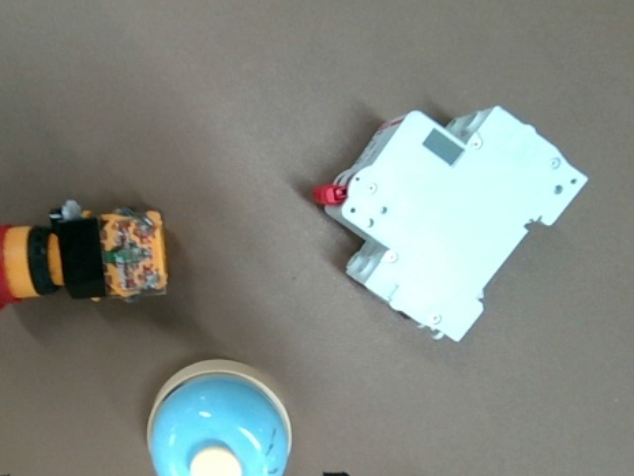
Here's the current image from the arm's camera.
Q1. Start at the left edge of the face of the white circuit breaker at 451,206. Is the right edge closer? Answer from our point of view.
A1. no

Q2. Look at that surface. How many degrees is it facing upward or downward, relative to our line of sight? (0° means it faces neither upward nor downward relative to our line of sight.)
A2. 2° down

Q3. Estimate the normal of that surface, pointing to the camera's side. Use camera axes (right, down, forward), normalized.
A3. x=0.16, y=0.08, z=-0.98

